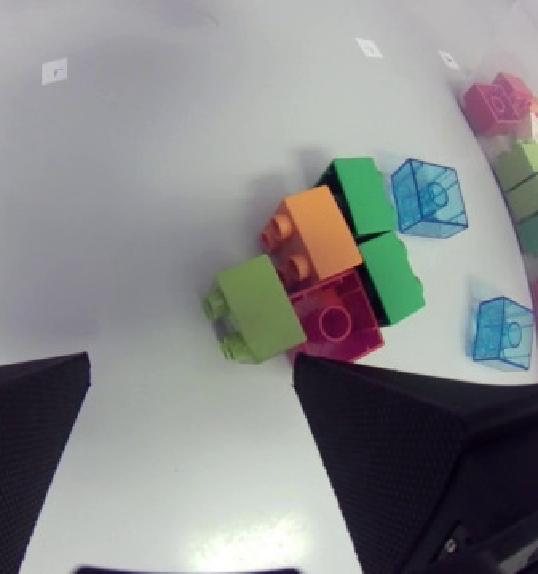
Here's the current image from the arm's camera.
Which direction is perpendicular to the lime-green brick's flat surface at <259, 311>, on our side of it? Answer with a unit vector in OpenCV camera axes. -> [0.21, -0.20, -0.96]
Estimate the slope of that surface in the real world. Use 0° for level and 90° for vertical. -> 2°
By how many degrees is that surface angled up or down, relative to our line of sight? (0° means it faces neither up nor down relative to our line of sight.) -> up by 8°
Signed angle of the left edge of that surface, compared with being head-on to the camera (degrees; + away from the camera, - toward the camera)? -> -11
